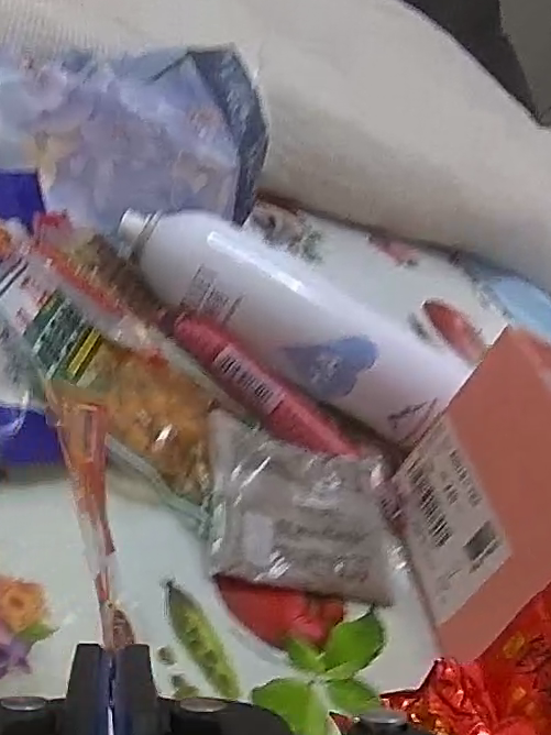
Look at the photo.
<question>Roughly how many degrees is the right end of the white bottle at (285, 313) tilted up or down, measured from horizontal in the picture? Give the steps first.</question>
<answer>Ends: right (440, 418); left (124, 215)
Result: 33 degrees down</answer>
